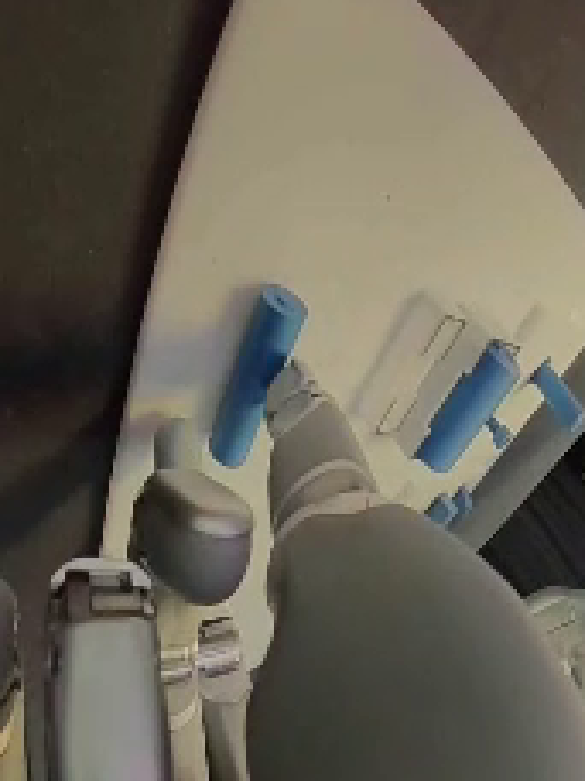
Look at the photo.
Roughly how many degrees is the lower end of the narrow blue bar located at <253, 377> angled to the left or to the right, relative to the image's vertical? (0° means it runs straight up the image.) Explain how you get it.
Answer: Ends: lower <220, 462>; upper <287, 291>
Result: To the left by 21°
